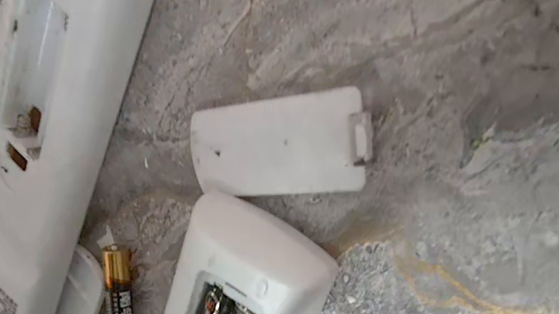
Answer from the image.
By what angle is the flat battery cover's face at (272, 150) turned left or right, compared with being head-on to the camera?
left by 38 degrees
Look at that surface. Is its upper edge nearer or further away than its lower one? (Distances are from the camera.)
nearer
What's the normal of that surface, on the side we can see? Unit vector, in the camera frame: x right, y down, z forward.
[-0.59, 0.18, -0.78]
